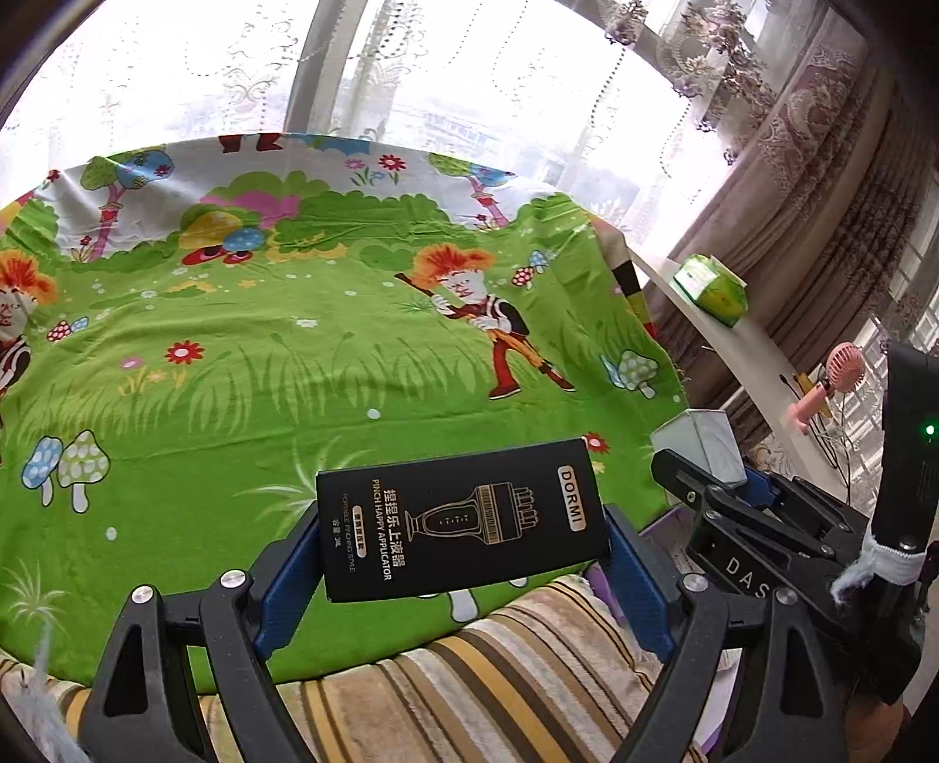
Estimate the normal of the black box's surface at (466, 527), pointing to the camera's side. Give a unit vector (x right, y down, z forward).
(0.09, -0.48, -0.88)
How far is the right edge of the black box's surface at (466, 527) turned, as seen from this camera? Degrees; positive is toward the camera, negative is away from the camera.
-5
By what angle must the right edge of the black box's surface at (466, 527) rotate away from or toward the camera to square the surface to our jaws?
Turn it toward the camera by 3 degrees
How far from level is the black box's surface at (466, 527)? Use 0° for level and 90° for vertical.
22 degrees
